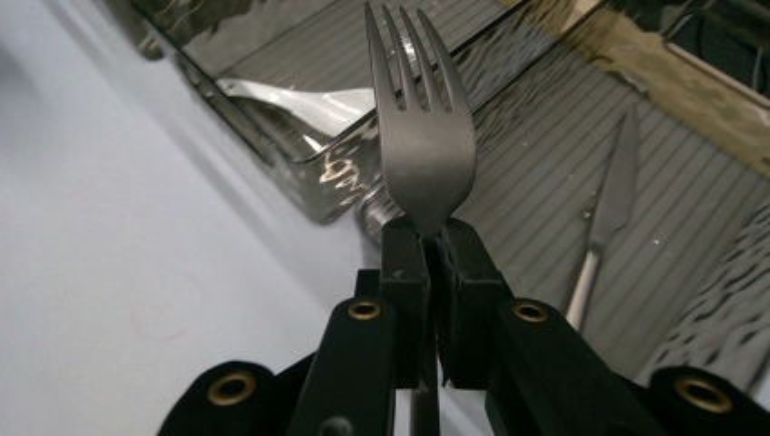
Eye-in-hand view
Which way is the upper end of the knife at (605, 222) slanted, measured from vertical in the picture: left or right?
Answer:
Right.
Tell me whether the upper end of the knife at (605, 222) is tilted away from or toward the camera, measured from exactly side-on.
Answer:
Away.
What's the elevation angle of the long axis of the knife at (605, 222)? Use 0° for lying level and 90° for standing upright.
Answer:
1°.
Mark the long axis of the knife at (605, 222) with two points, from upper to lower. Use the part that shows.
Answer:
(641, 109) and (571, 329)
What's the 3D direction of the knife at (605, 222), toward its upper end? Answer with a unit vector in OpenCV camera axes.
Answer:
x=0.46, y=-0.81, z=0.36
